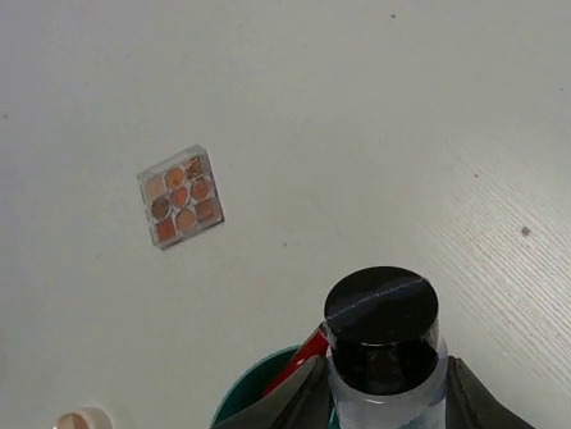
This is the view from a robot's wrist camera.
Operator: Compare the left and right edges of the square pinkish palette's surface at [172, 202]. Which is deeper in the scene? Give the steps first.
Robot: Normal (right, down, forward): (-0.49, -0.27, -0.83)
Result: left
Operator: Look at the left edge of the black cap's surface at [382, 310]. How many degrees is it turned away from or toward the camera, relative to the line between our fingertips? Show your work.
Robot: Normal (right, down, forward): (-0.13, -0.80, -0.59)
Line between the fingertips: (0.97, -0.02, -0.24)
Result: 1 degree toward
